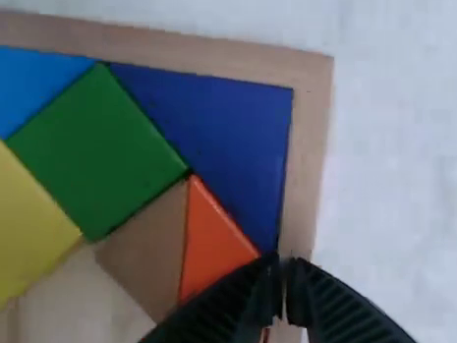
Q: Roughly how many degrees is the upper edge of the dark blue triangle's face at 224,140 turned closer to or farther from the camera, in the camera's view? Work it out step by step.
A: Normal (right, down, forward): (-0.19, 0.12, -0.97)
Result: closer by 3 degrees
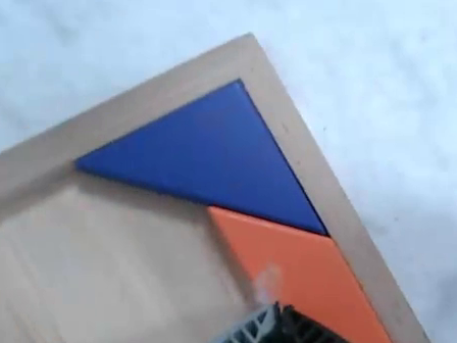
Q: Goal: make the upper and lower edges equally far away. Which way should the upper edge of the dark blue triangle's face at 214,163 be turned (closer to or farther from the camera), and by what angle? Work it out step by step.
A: Normal (right, down, forward): (-0.05, -0.19, -0.98)
Result: turn it closer to the camera by 12 degrees
